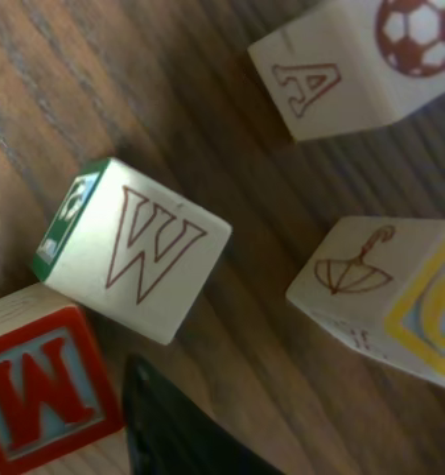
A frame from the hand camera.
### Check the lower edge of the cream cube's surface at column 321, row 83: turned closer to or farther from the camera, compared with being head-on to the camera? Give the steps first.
Normal (right, down, forward): x=-0.73, y=0.56, z=-0.39
Result: farther

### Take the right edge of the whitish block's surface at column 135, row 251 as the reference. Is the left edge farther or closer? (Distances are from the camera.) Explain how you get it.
Normal (right, down, forward): x=0.52, y=0.11, z=-0.85
Result: closer

